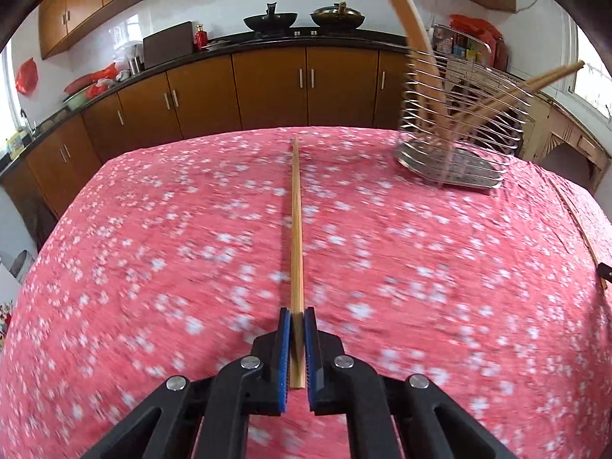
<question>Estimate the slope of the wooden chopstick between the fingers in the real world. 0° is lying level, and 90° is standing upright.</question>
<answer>0°</answer>
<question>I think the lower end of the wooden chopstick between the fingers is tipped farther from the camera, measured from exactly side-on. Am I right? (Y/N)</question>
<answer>N</answer>
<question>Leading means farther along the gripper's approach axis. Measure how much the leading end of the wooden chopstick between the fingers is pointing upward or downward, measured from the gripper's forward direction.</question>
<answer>36° up</answer>
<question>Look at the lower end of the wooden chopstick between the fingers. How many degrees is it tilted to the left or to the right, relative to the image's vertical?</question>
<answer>1° right</answer>
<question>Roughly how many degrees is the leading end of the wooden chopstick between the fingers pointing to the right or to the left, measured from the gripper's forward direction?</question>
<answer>0°</answer>
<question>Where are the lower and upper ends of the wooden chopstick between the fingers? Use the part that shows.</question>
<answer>(298, 388) and (296, 138)</answer>
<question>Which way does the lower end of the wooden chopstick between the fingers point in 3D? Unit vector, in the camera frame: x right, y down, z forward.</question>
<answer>(0.03, 0.71, -0.70)</answer>
